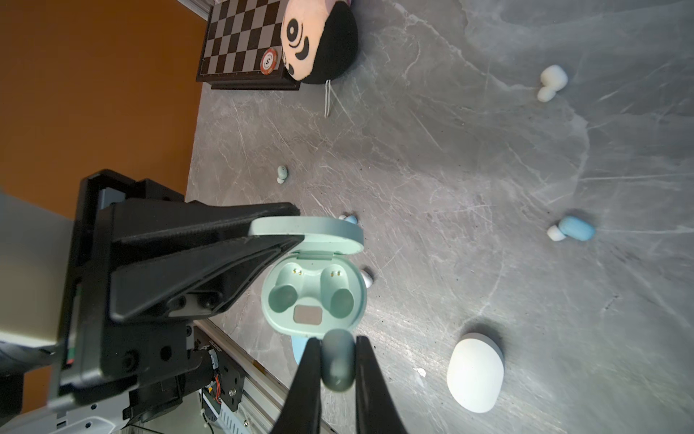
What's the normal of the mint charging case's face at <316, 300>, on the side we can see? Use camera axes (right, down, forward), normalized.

x=-0.26, y=-0.32, z=-0.91

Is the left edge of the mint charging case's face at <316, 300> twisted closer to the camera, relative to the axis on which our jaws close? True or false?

False.

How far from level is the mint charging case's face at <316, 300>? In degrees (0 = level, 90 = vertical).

23 degrees.

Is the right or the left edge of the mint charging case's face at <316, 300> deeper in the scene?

Left.

